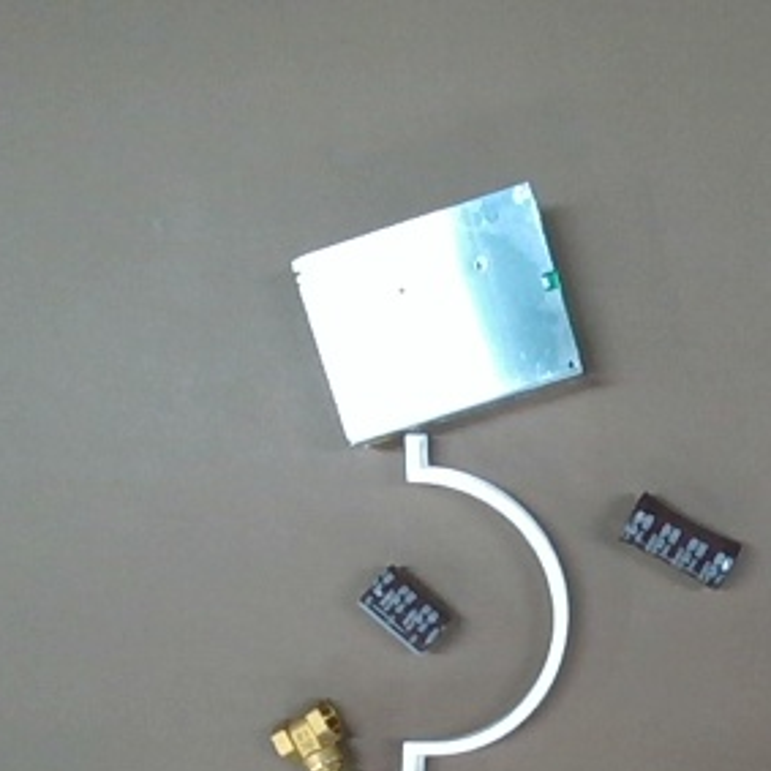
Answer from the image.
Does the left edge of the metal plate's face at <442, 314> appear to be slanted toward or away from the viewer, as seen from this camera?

away from the viewer

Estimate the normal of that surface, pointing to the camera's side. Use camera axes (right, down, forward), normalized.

x=-0.20, y=-0.05, z=-0.98

